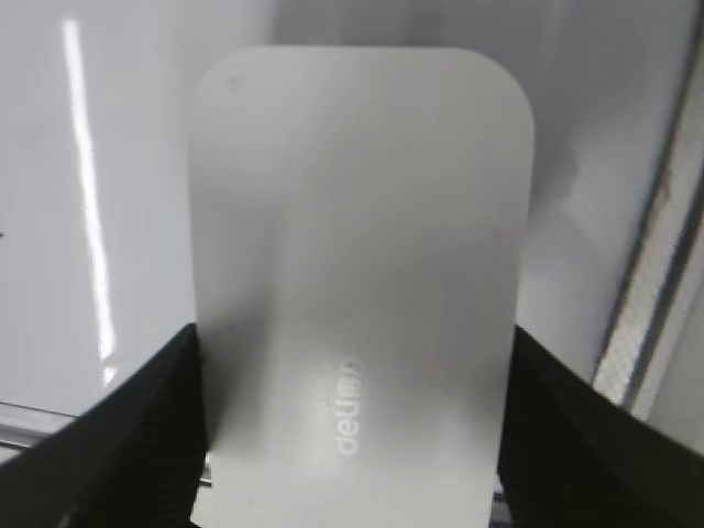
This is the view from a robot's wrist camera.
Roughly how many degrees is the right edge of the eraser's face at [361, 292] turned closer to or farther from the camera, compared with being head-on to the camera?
Closer by 3 deg.

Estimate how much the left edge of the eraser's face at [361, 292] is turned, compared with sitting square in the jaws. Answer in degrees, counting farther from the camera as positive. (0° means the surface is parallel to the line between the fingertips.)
5

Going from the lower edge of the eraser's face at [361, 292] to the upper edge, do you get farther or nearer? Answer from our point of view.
Nearer.

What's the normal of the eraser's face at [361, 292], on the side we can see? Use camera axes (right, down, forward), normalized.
[-0.07, 0.29, -0.95]

